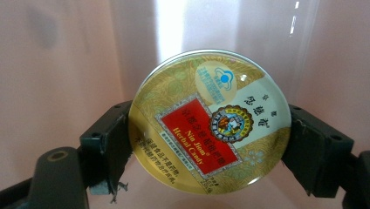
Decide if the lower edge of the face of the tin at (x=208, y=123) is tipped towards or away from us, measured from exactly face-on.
Away.
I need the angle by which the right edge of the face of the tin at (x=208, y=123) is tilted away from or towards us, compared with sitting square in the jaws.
Towards by 3°.
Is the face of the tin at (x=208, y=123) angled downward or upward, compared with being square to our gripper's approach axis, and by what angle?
Down by 1°.
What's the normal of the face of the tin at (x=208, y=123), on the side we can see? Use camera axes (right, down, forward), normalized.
(-0.05, 0.32, -0.94)
